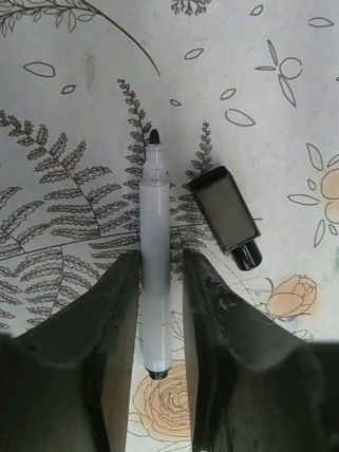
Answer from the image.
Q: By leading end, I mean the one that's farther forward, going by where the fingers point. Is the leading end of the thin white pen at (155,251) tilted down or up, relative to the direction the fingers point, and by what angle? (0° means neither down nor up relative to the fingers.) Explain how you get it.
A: Ends: upper (153,129); lower (156,378)
Axis, lower to upper (right, down, forward): x=0.00, y=-0.94, z=-0.35
Fingers: x=0.00, y=-0.79, z=0.61
Result: 58° up
